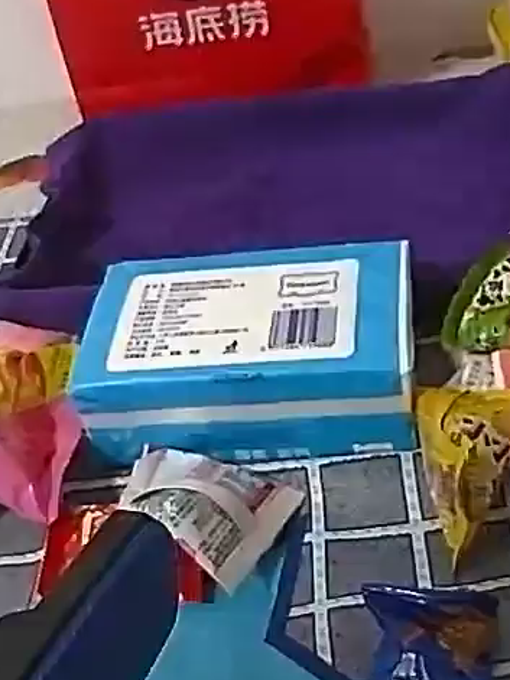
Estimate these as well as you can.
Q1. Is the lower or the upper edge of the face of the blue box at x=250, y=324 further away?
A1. the upper edge

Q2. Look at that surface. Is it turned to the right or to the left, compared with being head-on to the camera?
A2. to the left

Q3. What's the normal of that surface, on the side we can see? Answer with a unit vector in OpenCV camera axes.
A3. x=-0.22, y=-0.69, z=-0.69

